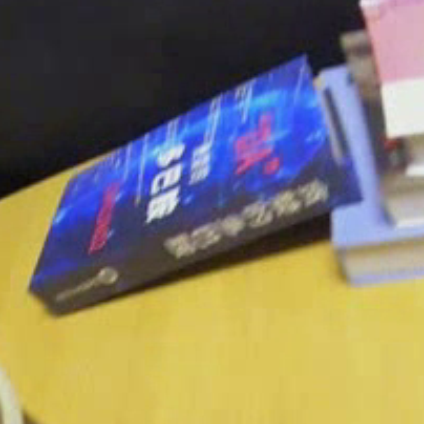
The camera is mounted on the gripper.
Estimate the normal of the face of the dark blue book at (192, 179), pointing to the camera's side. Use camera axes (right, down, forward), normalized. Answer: (-0.57, -0.66, -0.48)
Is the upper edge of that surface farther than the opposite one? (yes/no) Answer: yes
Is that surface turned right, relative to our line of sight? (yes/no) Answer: no
